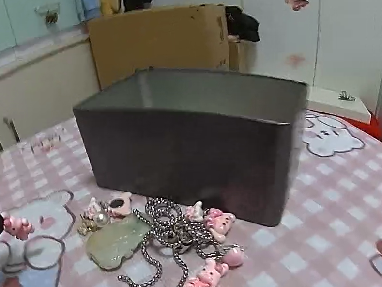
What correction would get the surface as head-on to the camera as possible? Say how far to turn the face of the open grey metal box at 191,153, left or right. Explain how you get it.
Normal (right, down, forward): x=-0.40, y=0.44, z=-0.80
Result: Turn it right by 27 degrees.
